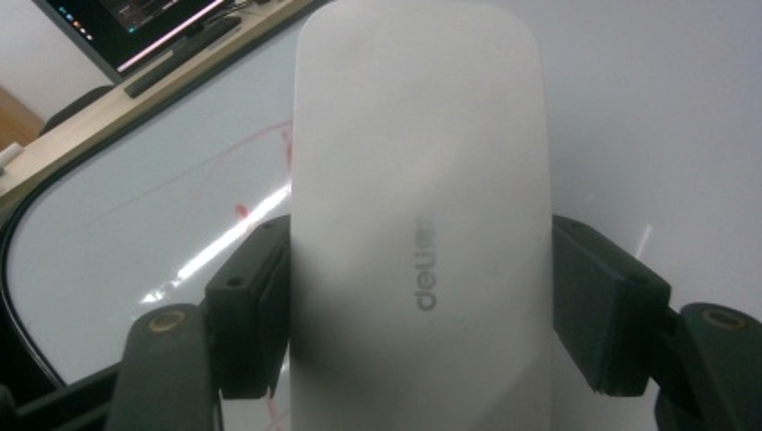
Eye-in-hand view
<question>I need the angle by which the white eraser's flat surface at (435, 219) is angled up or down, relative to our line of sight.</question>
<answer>up by 6°</answer>
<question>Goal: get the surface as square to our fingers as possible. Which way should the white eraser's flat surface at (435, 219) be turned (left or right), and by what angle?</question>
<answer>turn it left by 2°</answer>
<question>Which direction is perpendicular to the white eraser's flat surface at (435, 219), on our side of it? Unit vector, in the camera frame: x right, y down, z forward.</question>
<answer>x=0.04, y=-0.11, z=-0.99</answer>
